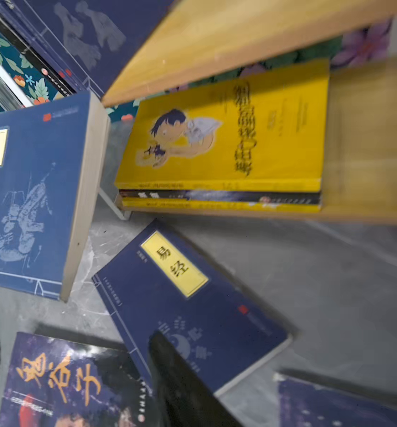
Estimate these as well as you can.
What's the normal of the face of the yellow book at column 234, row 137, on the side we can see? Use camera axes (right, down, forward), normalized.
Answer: [-0.23, -0.47, -0.85]
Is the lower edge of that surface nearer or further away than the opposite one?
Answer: nearer
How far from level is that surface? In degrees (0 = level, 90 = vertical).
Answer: 6°
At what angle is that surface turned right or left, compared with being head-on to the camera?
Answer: 14° left
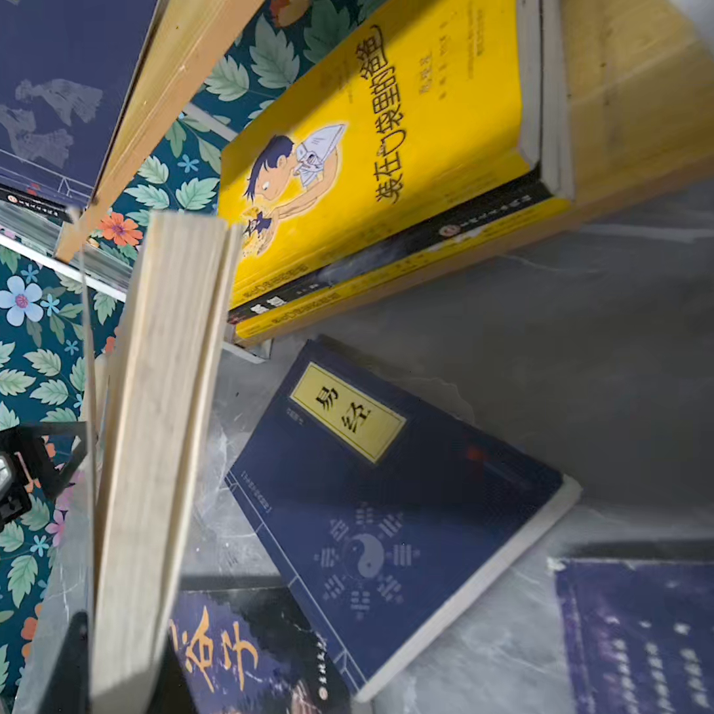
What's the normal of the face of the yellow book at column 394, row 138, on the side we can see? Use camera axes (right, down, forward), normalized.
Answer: [-0.62, -0.30, -0.73]
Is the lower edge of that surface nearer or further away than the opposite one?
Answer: nearer
